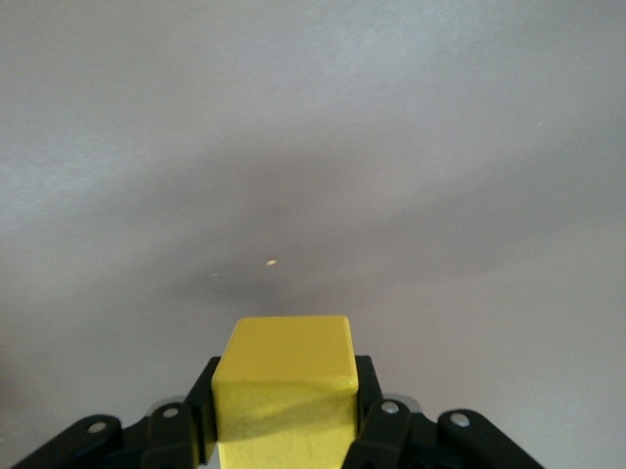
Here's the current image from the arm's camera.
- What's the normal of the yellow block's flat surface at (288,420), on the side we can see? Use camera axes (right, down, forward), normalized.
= [-0.02, 0.23, -0.97]
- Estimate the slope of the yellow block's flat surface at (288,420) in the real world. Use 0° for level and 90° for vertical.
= 7°.
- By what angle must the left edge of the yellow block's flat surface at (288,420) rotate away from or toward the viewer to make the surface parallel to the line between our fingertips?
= Turn it toward the viewer by 2°.
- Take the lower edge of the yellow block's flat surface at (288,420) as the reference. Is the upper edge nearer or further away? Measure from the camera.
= Nearer.
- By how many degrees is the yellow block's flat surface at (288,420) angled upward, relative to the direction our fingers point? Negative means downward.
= -7
